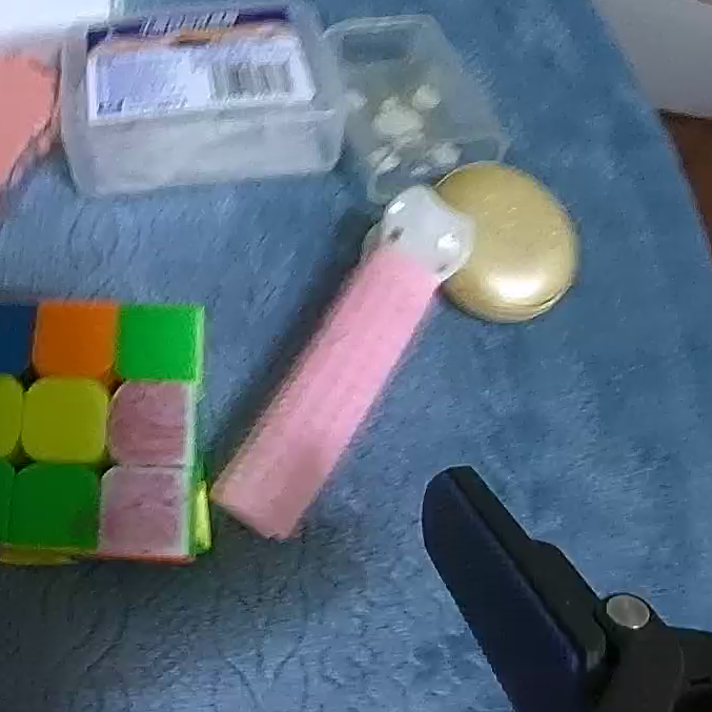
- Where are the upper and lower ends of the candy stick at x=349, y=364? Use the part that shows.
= x=444, y=197 and x=244, y=525
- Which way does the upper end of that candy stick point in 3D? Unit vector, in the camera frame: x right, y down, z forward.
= [0.49, -0.81, 0.33]
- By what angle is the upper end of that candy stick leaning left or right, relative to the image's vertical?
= right by 31°
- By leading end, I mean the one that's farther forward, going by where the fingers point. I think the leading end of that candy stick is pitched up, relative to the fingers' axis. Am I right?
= yep
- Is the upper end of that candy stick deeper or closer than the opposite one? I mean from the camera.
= deeper
